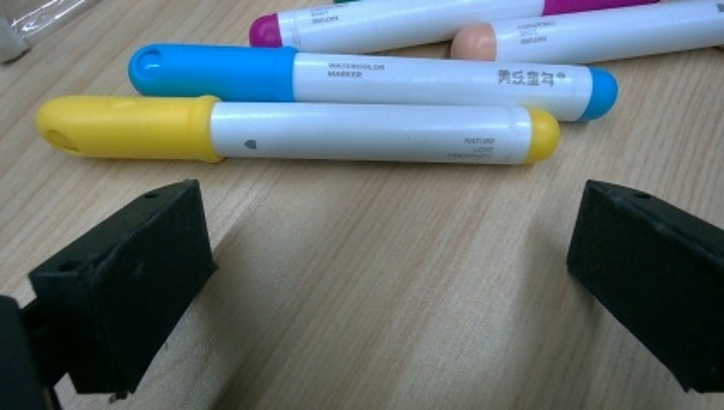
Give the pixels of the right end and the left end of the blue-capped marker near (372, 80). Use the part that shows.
(618, 91) and (129, 71)
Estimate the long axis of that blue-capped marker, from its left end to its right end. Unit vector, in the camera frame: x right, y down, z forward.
x=1.00, y=0.04, z=0.01
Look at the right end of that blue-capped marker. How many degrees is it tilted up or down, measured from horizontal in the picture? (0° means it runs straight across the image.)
Down by 2 degrees
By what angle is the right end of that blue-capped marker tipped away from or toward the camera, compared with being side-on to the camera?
Away from the camera by 2 degrees
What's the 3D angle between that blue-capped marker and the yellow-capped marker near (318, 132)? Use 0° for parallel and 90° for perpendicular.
1 degree
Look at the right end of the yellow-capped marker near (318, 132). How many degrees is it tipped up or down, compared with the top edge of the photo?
Down by 2 degrees
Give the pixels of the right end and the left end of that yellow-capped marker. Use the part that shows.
(558, 139) and (38, 126)
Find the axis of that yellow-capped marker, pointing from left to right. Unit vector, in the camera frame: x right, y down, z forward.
x=1.00, y=0.02, z=0.02
